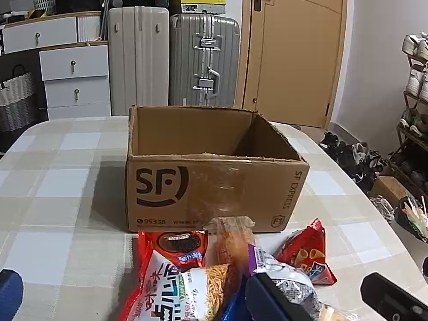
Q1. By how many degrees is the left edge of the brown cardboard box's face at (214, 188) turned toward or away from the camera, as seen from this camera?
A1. 13° toward the camera.

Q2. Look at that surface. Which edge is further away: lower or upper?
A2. The lower edge.

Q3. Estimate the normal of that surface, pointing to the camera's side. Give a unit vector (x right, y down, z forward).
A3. x=0.20, y=0.45, z=-0.87

